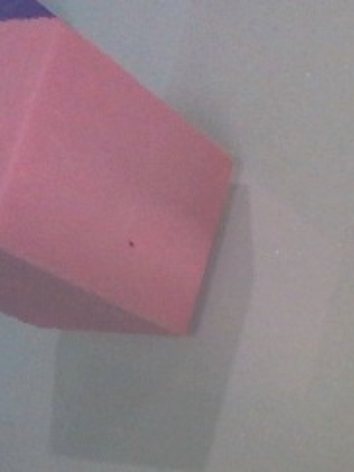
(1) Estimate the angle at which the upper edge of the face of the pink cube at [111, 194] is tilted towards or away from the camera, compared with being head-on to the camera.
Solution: 4° away.
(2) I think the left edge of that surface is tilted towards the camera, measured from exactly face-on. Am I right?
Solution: Yes.
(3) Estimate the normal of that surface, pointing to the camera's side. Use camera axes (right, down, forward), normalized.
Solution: (0.71, -0.02, -0.70)
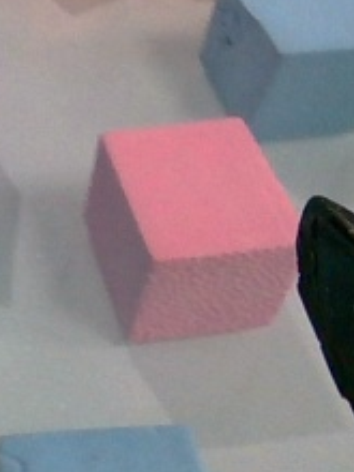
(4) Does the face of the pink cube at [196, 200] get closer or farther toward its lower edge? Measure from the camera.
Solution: Closer.
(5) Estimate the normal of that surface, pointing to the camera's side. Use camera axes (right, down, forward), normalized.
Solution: (0.16, -0.56, -0.81)
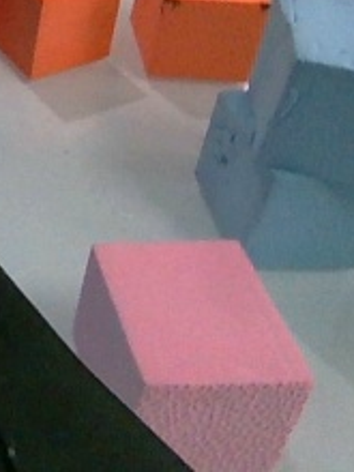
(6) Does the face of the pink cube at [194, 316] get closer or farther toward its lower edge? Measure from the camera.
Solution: Closer.
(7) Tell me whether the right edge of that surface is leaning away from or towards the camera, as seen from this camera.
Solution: Away.
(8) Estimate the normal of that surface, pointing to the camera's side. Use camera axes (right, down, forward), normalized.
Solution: (0.18, -0.68, -0.71)
